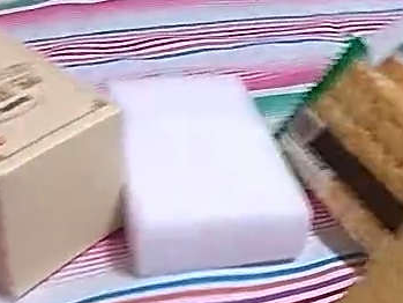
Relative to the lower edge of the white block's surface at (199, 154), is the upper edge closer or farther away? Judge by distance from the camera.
Farther away
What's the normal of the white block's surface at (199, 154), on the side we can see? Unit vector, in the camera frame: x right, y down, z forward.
x=0.07, y=-0.81, z=-0.58
